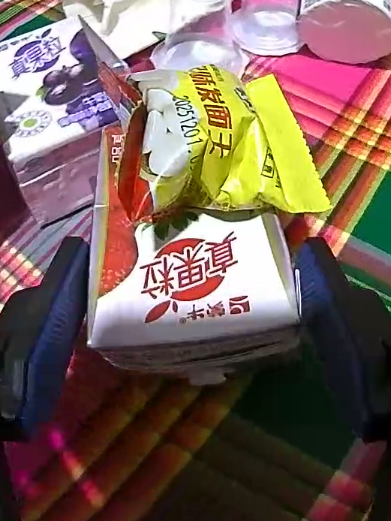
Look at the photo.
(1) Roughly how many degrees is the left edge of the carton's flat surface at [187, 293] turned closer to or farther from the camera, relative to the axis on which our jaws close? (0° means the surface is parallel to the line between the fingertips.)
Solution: Farther from the camera by 11°.
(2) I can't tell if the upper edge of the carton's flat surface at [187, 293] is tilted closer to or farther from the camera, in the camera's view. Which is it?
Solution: Farther from the camera.
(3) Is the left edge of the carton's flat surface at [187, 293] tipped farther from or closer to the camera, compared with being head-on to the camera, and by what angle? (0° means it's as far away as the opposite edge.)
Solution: Farther from the camera by 11°.
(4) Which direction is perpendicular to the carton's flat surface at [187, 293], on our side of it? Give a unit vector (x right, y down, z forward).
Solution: (-0.17, -0.41, -0.90)
